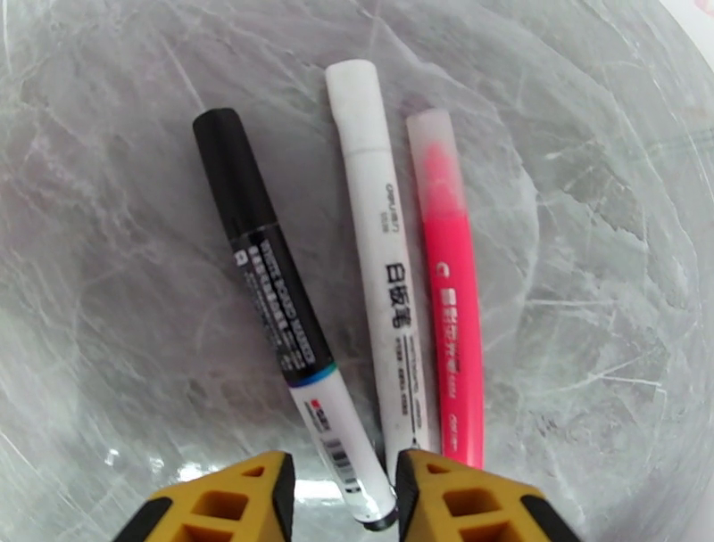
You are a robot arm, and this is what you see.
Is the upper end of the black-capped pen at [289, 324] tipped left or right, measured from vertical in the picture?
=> left
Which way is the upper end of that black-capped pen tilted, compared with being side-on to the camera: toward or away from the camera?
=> toward the camera
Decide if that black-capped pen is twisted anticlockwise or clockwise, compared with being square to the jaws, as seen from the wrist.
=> anticlockwise
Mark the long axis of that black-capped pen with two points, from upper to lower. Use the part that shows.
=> [209, 110] and [387, 528]
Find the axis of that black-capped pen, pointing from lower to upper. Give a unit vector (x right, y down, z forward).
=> x=-0.37, y=-0.93, z=-0.08
